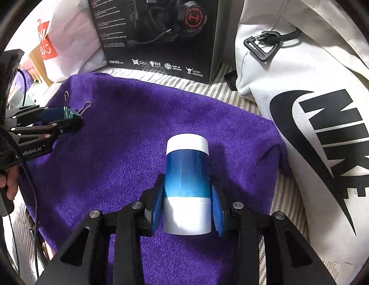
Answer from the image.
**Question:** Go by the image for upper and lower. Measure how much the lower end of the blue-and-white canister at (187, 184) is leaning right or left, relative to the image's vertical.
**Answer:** Right by 2 deg

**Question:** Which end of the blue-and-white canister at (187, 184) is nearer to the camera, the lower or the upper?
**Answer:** Lower

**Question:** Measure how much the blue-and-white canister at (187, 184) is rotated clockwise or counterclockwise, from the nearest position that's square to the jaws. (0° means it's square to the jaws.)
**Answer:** Counterclockwise by 2 deg

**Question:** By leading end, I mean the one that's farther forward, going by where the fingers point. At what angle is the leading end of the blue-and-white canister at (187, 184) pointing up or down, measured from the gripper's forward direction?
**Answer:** Up by 46 deg

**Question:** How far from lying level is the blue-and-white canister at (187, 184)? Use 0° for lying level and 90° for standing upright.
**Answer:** 0 deg

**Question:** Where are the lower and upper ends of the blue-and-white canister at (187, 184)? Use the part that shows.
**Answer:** (189, 235) and (185, 133)

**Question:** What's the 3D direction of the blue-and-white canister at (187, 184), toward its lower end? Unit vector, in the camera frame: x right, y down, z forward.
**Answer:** x=0.02, y=0.87, z=-0.48

